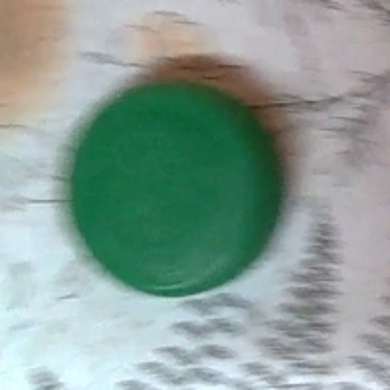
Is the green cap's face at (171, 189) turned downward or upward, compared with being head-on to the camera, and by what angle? 4 degrees down
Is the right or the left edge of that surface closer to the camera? right
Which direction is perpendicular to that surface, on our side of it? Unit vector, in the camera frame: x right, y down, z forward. (-0.45, 0.07, -0.89)
